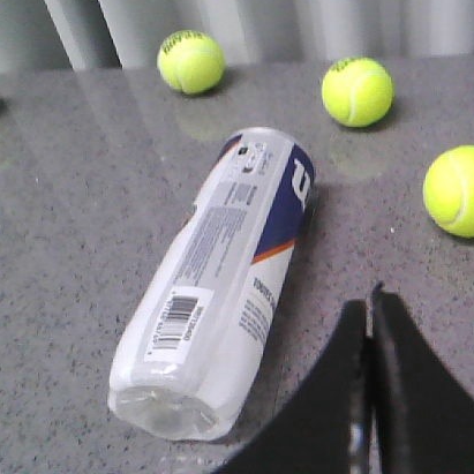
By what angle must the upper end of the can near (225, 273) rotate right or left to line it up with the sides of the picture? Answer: Turn it 21 degrees left.
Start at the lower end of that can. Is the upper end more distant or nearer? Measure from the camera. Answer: More distant.
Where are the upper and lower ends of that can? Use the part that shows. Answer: (281, 131) and (161, 436)
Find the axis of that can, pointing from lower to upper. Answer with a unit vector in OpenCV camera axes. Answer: [0.27, -0.71, 0.65]
